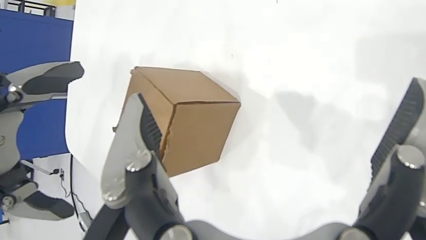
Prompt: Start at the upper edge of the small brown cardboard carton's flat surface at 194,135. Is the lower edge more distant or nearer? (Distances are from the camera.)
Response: More distant

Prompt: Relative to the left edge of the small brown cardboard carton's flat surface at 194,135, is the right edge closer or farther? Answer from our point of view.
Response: Farther

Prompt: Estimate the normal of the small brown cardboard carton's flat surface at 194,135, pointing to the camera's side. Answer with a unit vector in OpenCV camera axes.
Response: (0.60, 0.53, -0.60)

